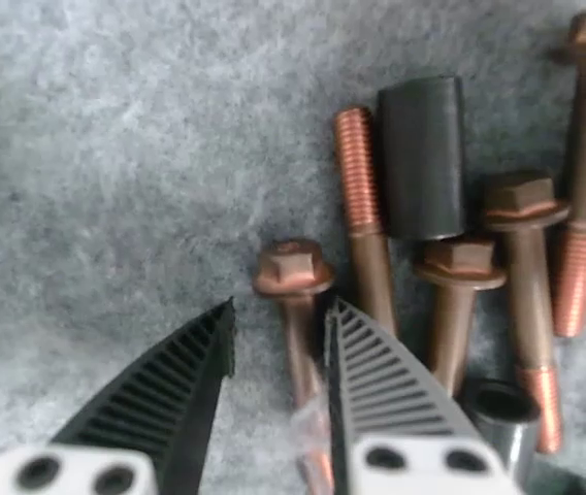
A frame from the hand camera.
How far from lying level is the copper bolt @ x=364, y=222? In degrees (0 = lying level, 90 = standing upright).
1°

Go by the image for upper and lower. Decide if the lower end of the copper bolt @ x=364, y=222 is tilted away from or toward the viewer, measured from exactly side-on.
away

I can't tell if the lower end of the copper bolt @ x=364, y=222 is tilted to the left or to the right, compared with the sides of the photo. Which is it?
right

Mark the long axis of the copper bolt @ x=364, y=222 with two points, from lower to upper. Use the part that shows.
x=382, y=334 and x=347, y=109

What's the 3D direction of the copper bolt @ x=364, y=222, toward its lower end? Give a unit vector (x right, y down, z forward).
[0.18, 0.97, 0.18]

